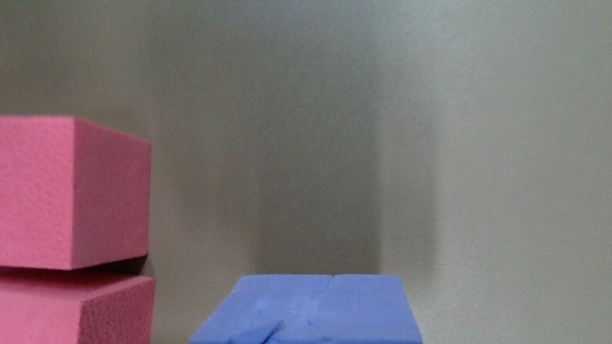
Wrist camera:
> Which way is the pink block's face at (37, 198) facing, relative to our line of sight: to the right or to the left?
to the left
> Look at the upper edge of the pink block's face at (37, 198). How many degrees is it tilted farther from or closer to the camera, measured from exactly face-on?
2° farther from the camera
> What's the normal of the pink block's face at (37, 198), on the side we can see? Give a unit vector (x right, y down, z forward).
(-0.14, -0.09, -0.99)
